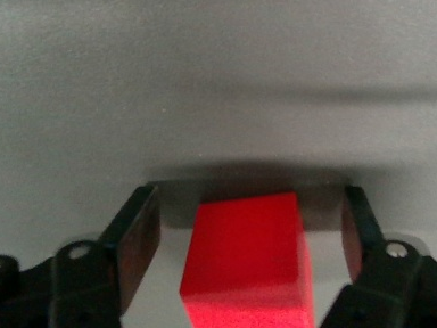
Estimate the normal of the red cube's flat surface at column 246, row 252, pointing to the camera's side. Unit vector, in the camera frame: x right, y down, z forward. x=-0.22, y=-0.75, z=-0.63
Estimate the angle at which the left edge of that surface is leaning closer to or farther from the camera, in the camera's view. farther from the camera by 14°
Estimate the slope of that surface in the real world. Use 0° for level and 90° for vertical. 86°
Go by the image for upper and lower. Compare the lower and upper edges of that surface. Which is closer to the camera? the lower edge
